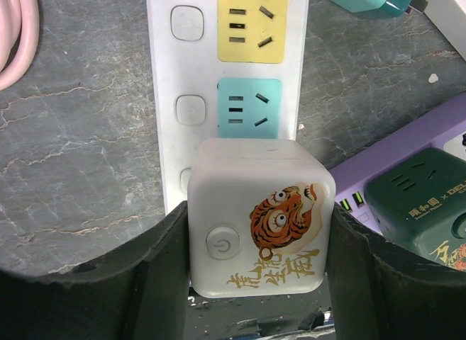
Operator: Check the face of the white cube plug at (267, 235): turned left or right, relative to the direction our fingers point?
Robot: Right.
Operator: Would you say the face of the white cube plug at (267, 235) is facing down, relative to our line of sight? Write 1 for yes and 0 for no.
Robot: 1
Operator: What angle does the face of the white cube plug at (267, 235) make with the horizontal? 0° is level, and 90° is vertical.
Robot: 6 deg.
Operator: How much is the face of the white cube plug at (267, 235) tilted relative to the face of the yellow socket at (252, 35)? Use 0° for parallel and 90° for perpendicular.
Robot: 6 deg.
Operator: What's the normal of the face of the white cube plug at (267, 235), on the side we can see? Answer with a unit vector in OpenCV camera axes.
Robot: [0.06, 0.30, -0.95]
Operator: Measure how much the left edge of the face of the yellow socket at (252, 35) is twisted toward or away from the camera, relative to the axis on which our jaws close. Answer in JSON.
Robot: {"direction": "toward", "degrees": 9}
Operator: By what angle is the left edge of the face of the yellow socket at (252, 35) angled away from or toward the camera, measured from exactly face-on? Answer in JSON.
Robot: {"direction": "toward", "degrees": 7}
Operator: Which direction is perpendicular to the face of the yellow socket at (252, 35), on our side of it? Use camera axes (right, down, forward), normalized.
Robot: [0.07, 0.39, -0.92]
